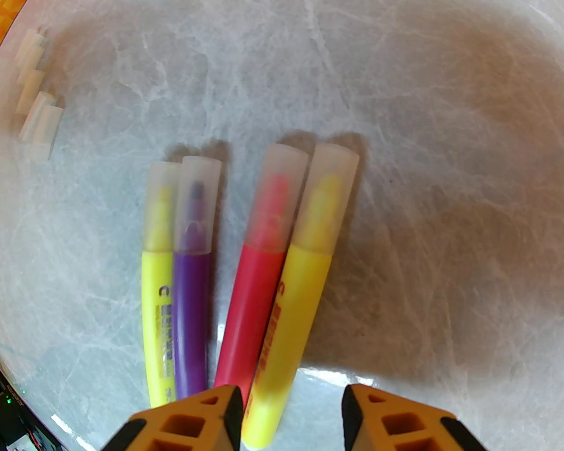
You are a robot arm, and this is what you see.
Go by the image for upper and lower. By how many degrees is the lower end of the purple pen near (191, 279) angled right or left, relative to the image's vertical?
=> 2 degrees left.
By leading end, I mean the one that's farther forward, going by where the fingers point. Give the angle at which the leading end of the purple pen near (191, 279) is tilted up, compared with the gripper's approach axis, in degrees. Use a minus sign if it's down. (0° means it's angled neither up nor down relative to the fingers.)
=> 70
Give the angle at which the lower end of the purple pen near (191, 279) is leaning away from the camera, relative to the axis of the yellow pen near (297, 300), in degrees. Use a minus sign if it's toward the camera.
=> 0
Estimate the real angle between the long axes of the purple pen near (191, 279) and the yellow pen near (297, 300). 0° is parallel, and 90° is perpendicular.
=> 9 degrees.
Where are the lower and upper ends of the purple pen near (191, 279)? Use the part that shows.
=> (193, 400) and (201, 156)
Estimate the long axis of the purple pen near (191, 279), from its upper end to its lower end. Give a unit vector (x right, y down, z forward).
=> x=-0.10, y=0.99, z=0.07
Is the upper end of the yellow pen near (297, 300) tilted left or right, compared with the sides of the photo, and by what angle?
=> 16 degrees right.
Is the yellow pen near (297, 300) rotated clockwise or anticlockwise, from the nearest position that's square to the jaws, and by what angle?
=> 16 degrees clockwise.
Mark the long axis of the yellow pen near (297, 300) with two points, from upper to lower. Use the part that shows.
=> (337, 145) and (252, 450)
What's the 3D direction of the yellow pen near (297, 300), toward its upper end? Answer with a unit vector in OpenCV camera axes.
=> x=0.25, y=-0.97, z=-0.03
